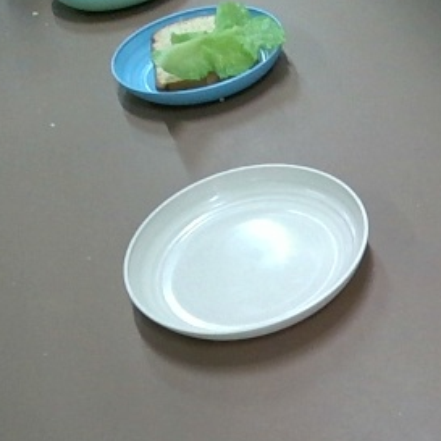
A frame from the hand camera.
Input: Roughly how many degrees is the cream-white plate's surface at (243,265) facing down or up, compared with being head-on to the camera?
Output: up by 47 degrees
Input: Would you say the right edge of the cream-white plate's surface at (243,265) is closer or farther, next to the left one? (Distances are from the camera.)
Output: closer
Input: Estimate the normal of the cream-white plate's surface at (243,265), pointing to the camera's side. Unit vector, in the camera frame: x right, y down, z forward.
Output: [-0.29, -0.75, -0.60]
